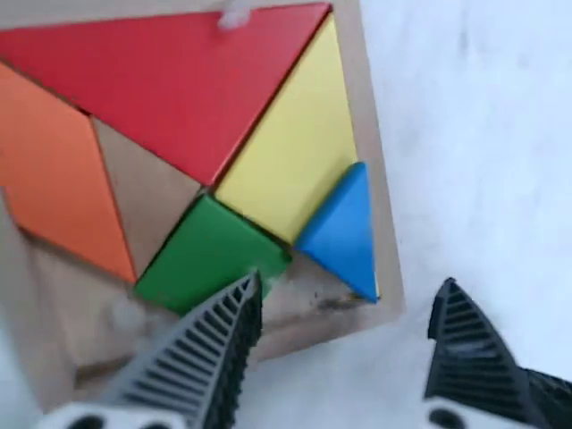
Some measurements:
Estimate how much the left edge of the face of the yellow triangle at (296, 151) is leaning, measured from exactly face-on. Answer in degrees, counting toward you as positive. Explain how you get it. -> Normal (right, down, forward): x=0.27, y=0.12, z=-0.95
Result: 17
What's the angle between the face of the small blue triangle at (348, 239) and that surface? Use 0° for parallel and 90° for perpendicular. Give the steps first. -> Normal (right, down, forward): x=0.33, y=0.16, z=-0.93
Other normal: x=0.27, y=0.12, z=-0.95
Result: 4°
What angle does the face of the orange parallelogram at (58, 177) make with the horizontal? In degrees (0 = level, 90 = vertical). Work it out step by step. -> Normal (right, down, forward): x=0.27, y=0.15, z=-0.95
Up: x=0.31, y=0.16, z=-0.94
Result: 2°
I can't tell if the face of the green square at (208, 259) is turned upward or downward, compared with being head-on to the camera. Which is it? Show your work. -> Normal (right, down, forward): x=0.25, y=0.14, z=-0.96
Result: Downward
